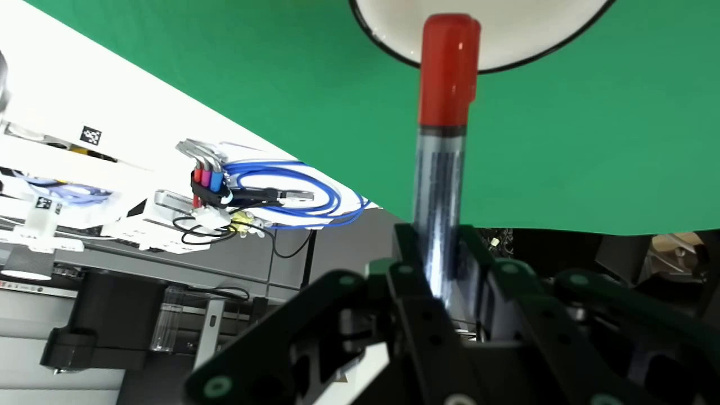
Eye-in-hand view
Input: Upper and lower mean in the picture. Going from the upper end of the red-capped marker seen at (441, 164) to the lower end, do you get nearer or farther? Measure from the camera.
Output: Farther
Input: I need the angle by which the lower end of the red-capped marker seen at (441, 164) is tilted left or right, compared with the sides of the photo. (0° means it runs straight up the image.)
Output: 4 deg left
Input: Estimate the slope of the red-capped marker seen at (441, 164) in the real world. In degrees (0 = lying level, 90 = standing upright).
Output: 50 deg
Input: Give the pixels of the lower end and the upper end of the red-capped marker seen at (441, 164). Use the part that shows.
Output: (431, 304) and (451, 14)
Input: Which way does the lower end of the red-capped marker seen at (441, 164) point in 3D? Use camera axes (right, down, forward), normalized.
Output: x=-0.01, y=0.95, z=0.31
